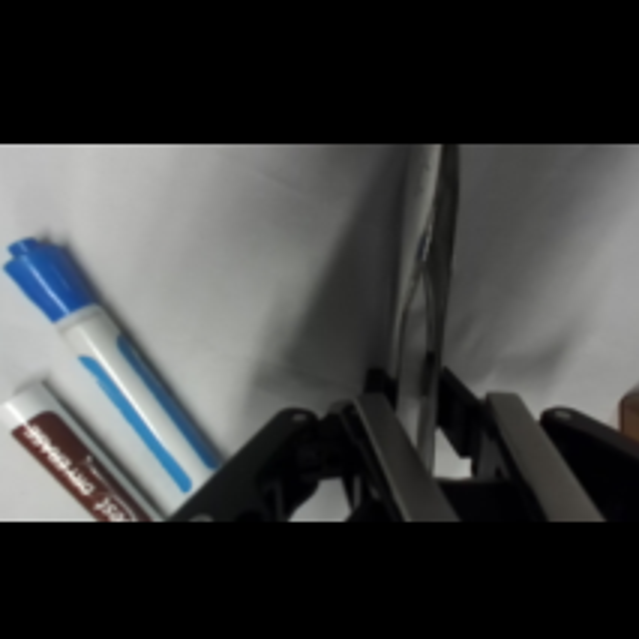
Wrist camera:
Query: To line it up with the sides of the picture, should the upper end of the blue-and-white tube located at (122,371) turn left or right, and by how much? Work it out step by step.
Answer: Ends: upper (24,240); lower (205,482)
Result: Turn it 37 deg right.
